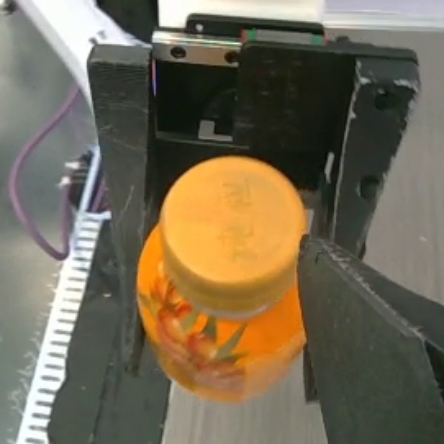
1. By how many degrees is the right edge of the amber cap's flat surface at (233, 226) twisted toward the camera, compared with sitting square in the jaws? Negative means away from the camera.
4
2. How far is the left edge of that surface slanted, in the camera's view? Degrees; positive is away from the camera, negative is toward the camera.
-3
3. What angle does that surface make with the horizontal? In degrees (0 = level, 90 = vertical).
8°
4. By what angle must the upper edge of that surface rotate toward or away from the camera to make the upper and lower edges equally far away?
turn it 20° toward the camera
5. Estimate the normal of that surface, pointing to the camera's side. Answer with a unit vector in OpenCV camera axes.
(0.04, -0.35, -0.94)
